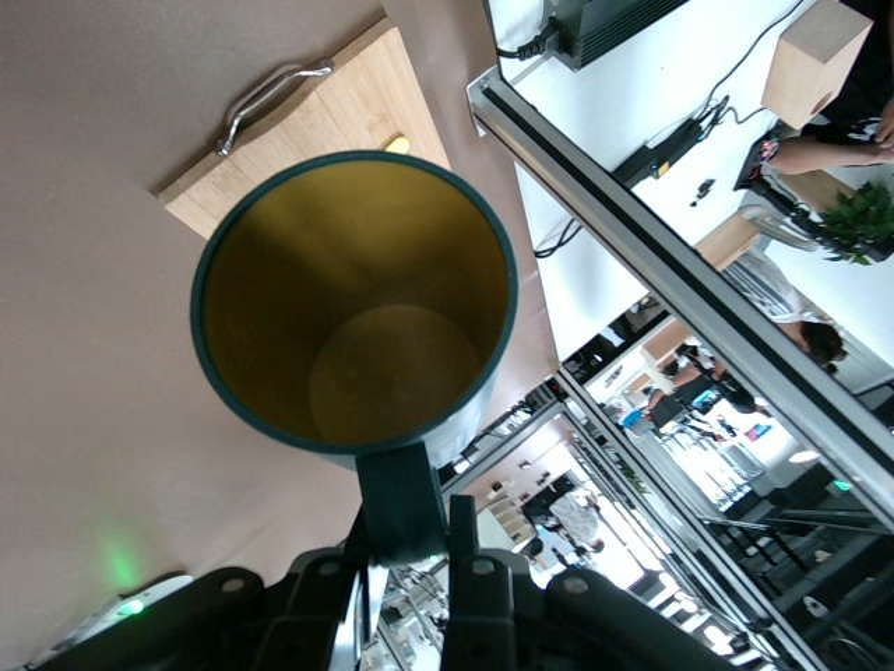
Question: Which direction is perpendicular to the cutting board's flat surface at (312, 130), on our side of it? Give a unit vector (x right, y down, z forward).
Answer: (0.58, 0.72, -0.38)

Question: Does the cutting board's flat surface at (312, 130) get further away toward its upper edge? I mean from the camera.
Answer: no

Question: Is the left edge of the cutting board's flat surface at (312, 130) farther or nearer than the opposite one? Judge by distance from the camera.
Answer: nearer

